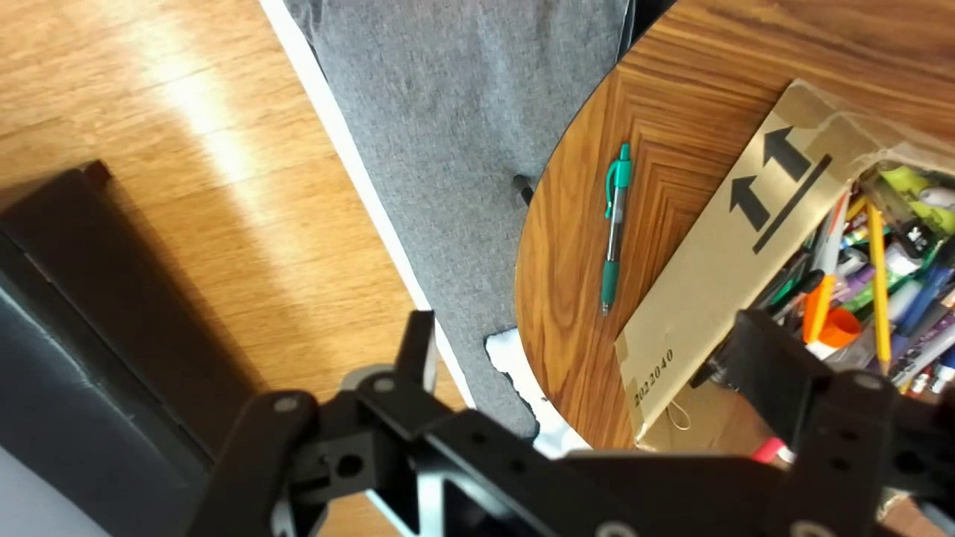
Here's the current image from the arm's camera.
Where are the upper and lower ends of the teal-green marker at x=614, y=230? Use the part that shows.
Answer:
x=621, y=143 and x=606, y=316
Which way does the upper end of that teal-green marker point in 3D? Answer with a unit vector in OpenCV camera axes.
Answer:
(-0.06, -0.84, -0.54)
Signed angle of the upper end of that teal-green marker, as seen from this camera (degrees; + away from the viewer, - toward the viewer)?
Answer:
-29
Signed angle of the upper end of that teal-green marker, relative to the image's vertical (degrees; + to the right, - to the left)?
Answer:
5
